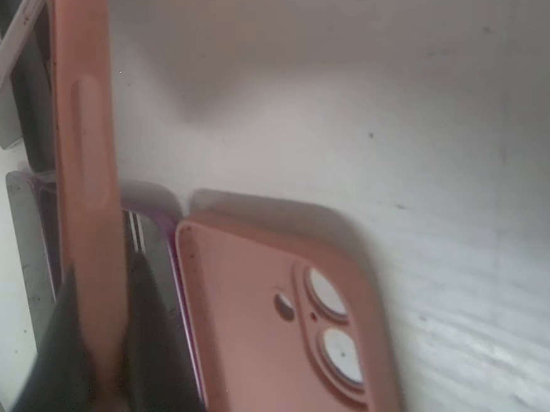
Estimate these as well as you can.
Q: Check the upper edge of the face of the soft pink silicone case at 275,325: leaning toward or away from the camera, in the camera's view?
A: Toward the camera.
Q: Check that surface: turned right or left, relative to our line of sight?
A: Left.
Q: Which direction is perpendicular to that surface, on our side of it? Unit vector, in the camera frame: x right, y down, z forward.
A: [-0.57, 0.34, -0.74]
